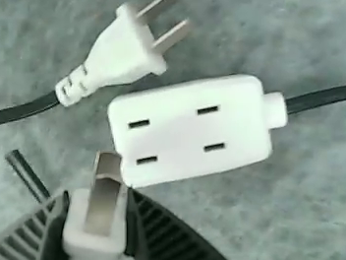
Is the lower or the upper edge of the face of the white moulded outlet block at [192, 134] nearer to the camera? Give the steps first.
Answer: Normal (right, down, forward): [-0.03, 0.21, -0.98]
Result: the upper edge
